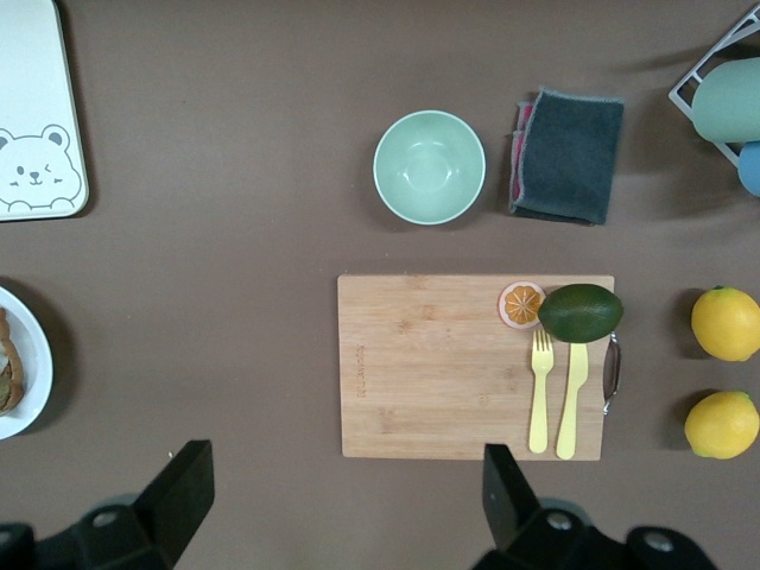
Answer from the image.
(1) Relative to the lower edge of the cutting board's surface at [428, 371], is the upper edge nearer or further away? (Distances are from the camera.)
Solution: nearer
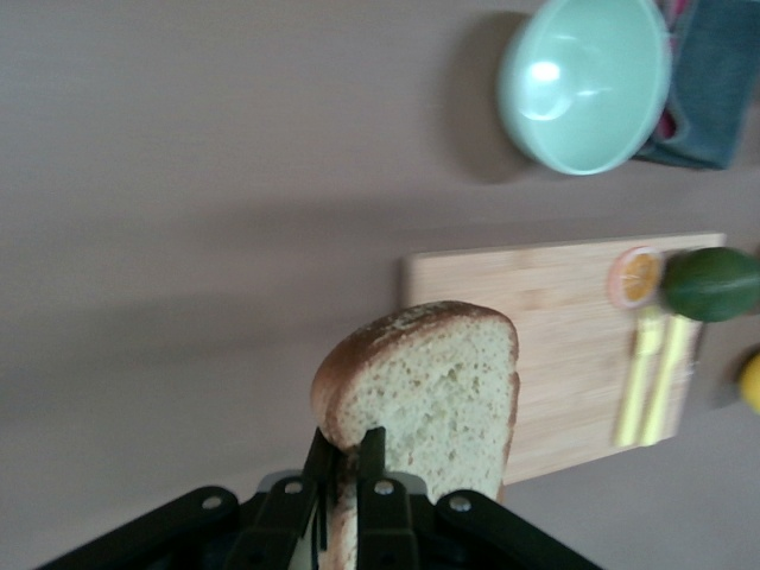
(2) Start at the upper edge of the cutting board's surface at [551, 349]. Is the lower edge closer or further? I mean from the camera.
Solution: further
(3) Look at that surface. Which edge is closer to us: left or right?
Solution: left
